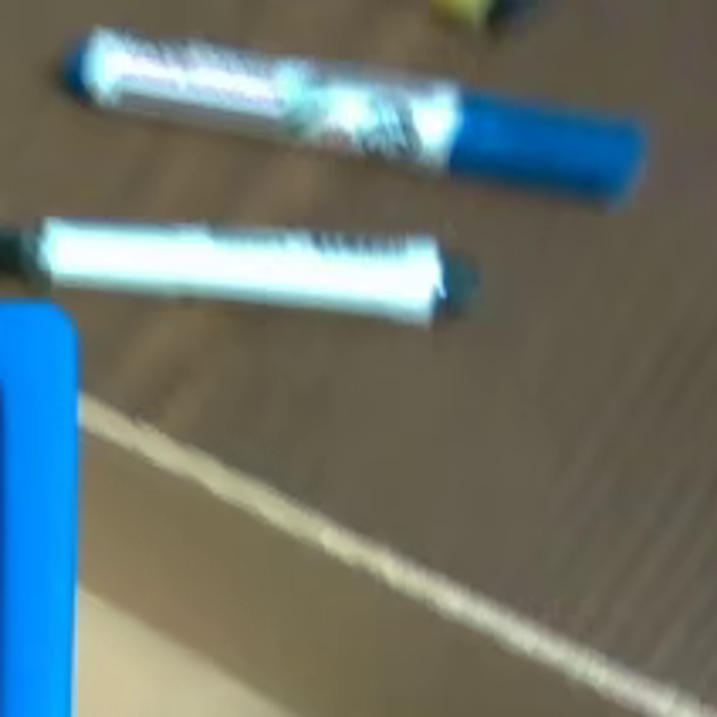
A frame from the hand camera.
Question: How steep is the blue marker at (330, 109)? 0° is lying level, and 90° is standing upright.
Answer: 0 degrees.

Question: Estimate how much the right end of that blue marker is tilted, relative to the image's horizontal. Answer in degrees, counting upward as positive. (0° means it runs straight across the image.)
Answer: -10

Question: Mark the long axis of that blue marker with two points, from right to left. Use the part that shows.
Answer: (642, 166) and (68, 60)

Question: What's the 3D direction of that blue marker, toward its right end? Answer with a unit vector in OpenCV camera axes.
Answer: x=0.94, y=0.35, z=-0.04

